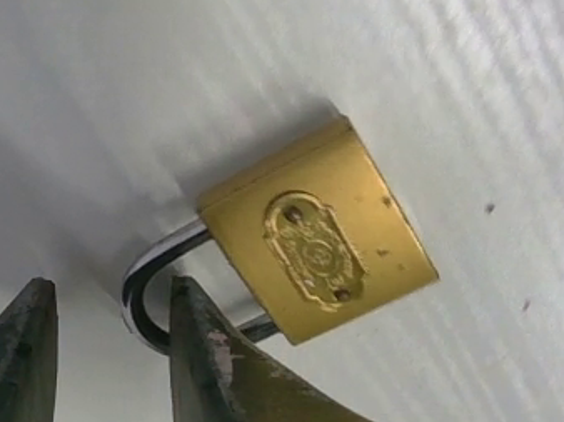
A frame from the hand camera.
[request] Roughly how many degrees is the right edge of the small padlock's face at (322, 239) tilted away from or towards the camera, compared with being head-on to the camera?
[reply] Away from the camera by 5 degrees.
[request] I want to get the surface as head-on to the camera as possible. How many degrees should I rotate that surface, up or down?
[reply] Turn it up by 23 degrees.
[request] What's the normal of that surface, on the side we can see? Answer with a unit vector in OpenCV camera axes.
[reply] [0.03, 0.36, -0.93]
